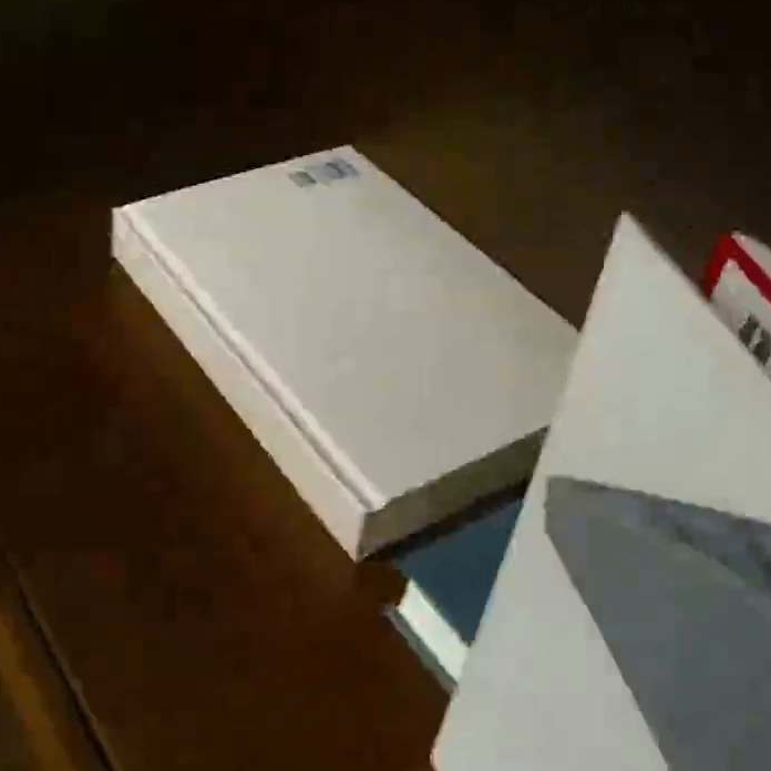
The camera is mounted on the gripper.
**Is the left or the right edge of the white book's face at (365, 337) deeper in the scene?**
The right edge.

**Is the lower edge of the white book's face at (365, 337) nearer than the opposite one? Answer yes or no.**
Yes.

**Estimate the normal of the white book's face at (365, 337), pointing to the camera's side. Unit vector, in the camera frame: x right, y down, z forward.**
(0.14, -0.72, -0.68)

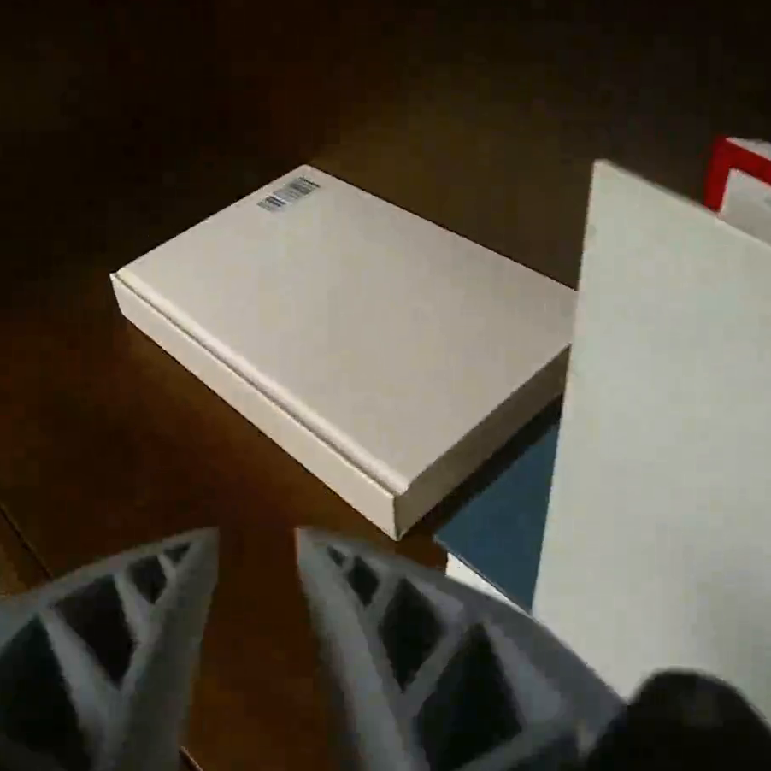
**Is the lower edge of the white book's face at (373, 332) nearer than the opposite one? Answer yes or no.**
Yes.

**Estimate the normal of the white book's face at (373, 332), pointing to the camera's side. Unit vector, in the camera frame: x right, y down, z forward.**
(-0.06, -0.69, -0.72)

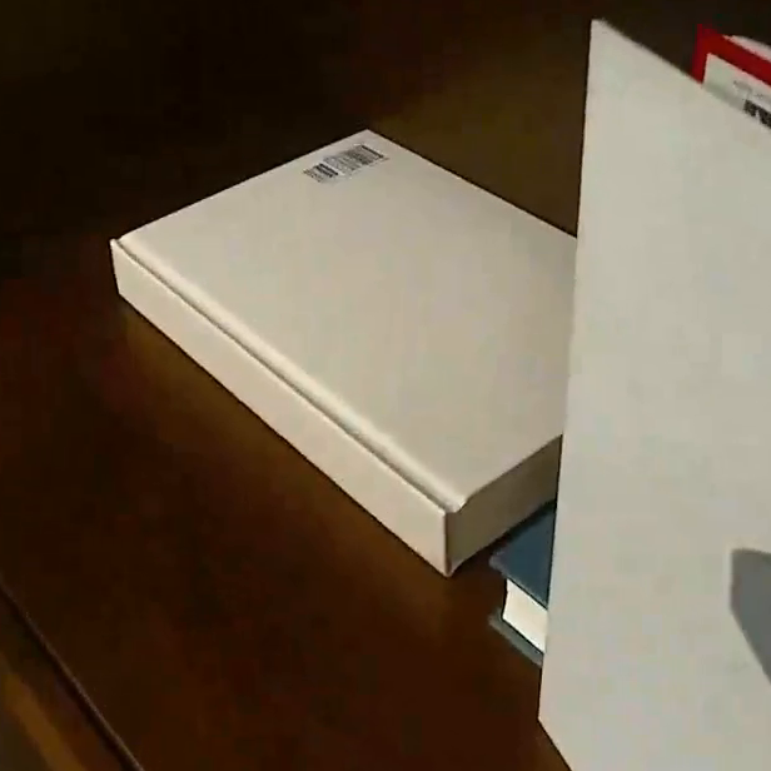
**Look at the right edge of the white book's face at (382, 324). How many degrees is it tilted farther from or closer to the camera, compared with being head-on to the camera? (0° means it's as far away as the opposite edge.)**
Closer to the camera by 5 deg.

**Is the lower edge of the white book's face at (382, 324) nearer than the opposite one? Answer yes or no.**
Yes.

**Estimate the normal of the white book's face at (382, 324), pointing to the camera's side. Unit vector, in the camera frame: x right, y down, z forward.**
(-0.05, -0.76, -0.65)

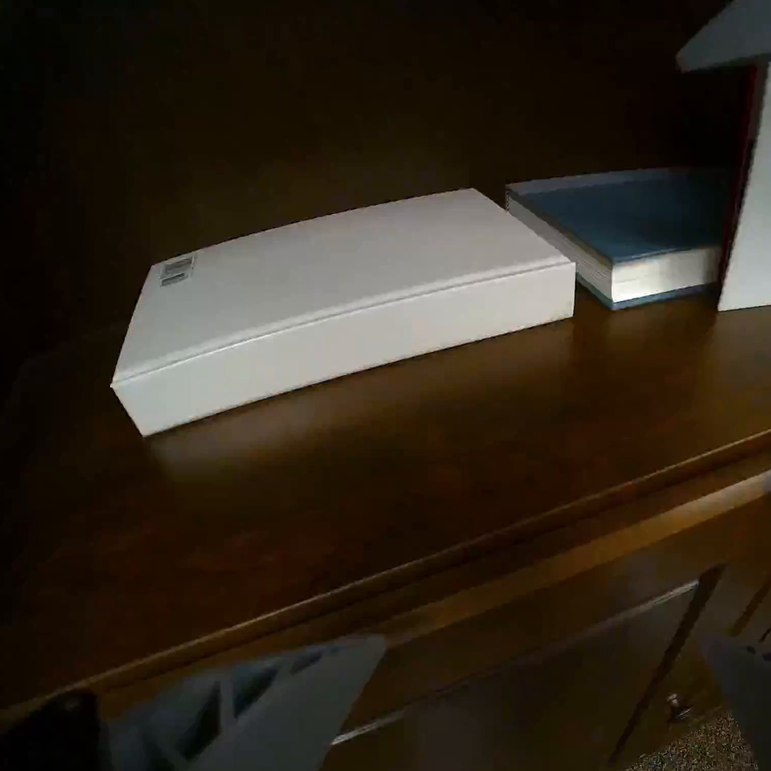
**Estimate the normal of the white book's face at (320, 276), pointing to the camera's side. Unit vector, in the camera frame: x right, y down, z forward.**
(-0.20, -0.80, -0.56)

